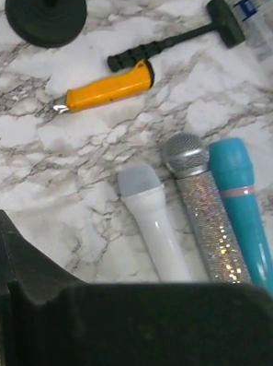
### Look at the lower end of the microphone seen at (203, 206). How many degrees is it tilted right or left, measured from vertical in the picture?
Right by 19°

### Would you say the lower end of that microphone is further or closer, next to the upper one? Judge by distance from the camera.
Further

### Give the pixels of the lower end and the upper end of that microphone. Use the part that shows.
(231, 284) and (178, 133)

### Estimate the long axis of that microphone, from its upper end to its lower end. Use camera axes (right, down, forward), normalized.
[0.30, 0.95, 0.12]

